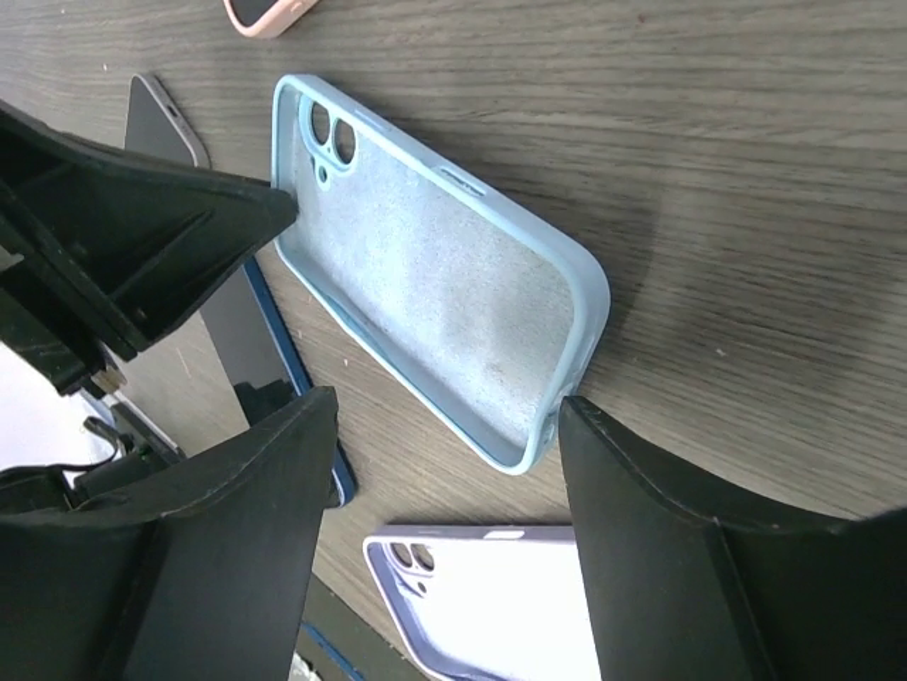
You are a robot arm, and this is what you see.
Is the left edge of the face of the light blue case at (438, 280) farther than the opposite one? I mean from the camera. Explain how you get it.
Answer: Normal (right, down, forward): x=-0.71, y=0.29, z=-0.64
Result: Yes
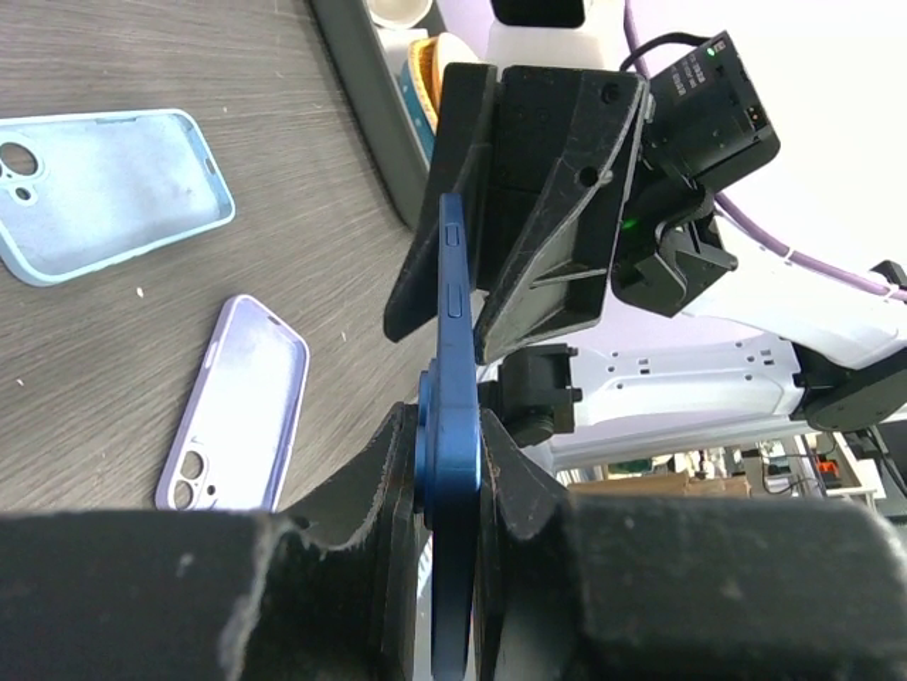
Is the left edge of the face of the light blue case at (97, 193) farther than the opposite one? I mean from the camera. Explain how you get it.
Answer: Normal (right, down, forward): x=0.88, y=-0.24, z=-0.41
Result: No
